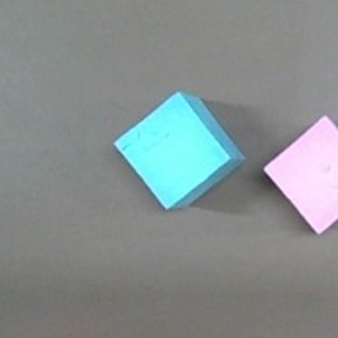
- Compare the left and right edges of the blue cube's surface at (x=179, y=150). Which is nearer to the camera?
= right
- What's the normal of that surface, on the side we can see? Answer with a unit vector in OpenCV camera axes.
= [-0.34, 0.06, -0.94]
